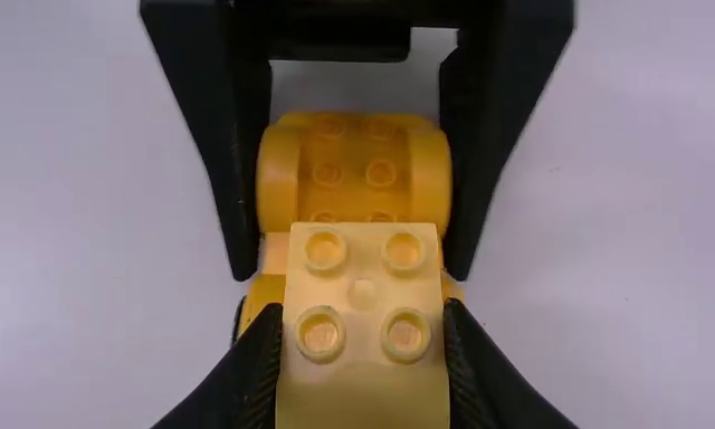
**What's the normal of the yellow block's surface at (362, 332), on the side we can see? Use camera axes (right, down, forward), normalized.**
(-0.02, -0.37, -0.93)

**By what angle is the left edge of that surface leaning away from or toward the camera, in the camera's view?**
0 deg

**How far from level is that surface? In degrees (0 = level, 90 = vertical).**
1 deg

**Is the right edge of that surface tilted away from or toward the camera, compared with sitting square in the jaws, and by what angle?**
0 deg

